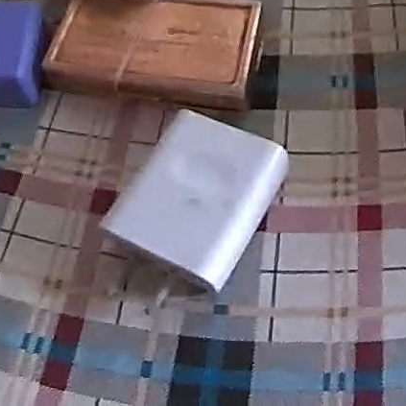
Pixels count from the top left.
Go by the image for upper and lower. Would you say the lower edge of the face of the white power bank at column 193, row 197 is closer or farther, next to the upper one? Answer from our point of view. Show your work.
Normal (right, down, forward): x=-0.10, y=-0.34, z=-0.93
Result: Closer.

